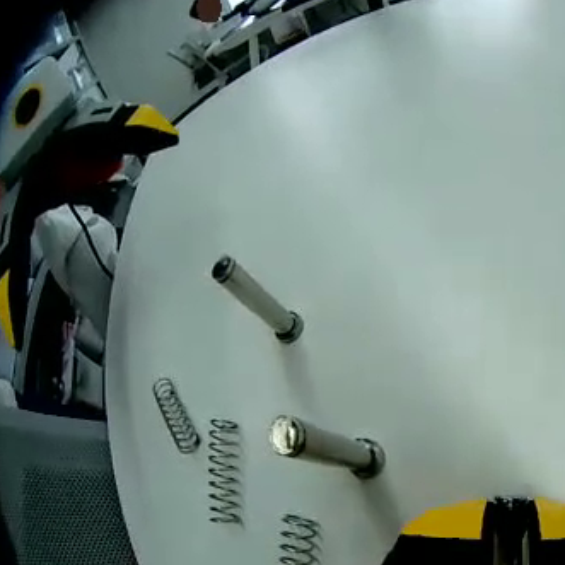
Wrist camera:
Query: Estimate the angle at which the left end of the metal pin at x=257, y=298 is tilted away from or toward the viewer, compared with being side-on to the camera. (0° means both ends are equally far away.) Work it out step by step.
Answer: Ends: left x=217, y=261; right x=298, y=334
Axis, right to left (right, down, forward): x=-0.53, y=-0.52, z=-0.66
Result: Toward by 41 deg.
